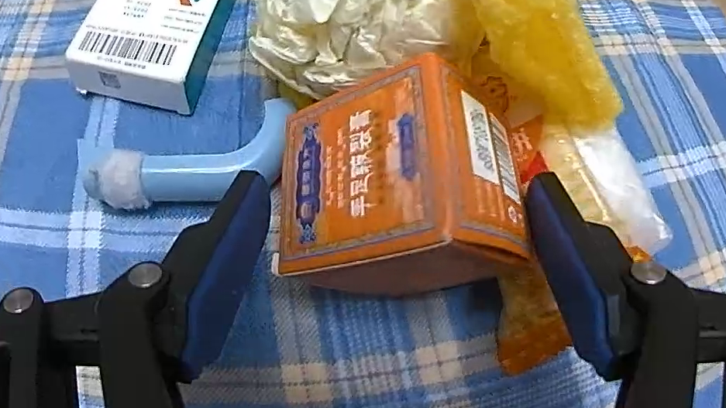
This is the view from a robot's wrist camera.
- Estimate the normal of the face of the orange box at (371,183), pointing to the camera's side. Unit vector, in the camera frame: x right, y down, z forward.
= (-0.62, -0.25, -0.74)
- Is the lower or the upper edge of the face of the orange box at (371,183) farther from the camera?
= the upper edge
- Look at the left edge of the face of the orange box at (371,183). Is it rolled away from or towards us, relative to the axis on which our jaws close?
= away from us
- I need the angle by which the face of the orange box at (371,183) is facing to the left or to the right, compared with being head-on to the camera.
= to the left by 39 degrees
